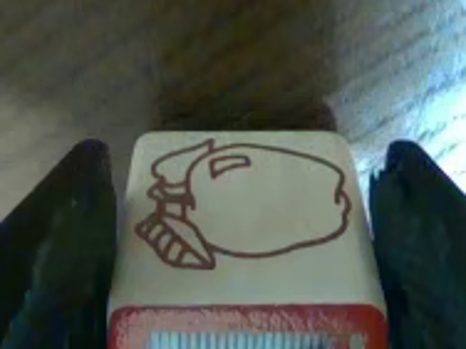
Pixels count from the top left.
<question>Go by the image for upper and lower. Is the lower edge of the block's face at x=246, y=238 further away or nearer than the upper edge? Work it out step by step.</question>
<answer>Normal (right, down, forward): [-0.05, -0.78, -0.62]
Result: Nearer.</answer>
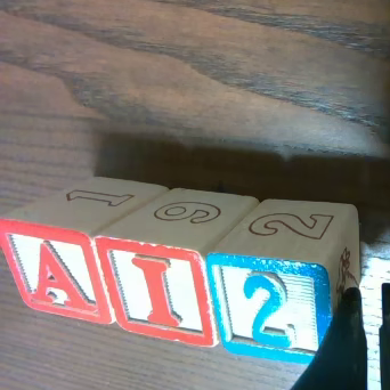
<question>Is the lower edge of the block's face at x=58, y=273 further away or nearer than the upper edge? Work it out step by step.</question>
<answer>Normal (right, down, forward): [-0.55, 0.37, -0.75]
Result: Further away.</answer>
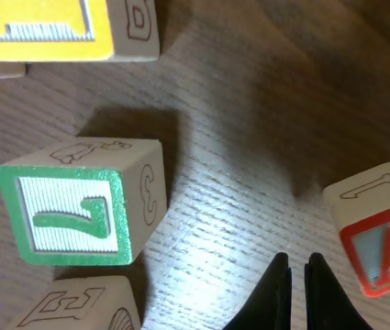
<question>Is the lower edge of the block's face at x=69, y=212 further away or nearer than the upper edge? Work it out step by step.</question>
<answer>Normal (right, down, forward): [-0.23, 0.32, -0.92]
Result: Further away.</answer>
